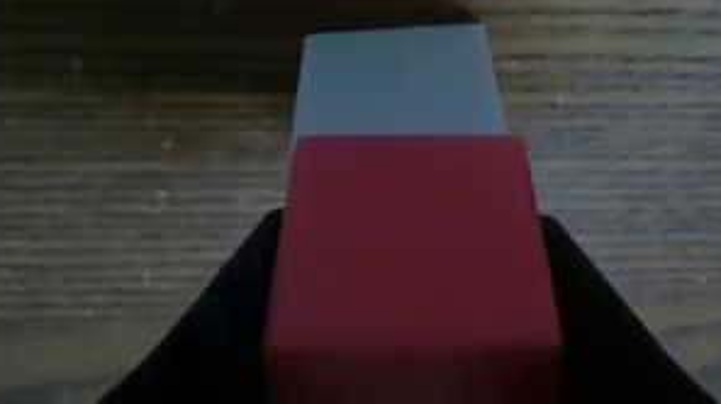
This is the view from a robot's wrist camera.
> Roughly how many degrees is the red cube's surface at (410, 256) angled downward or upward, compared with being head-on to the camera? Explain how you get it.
Normal (right, down, forward): (-0.04, -0.66, -0.75)
Result: Up by 38°.
